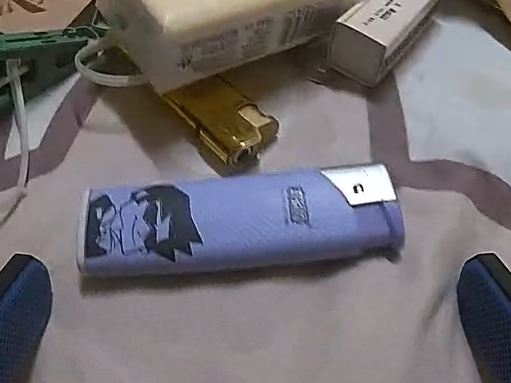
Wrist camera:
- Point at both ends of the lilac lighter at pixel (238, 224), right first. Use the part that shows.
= (401, 202) and (74, 238)
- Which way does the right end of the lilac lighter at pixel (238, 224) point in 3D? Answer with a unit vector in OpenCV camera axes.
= x=0.99, y=-0.11, z=0.04
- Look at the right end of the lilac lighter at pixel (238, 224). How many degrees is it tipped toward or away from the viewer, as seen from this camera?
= 0 degrees
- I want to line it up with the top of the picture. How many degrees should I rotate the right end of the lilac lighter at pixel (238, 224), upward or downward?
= turn it downward by 6 degrees
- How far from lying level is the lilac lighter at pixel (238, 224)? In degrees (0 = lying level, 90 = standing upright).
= 1 degree
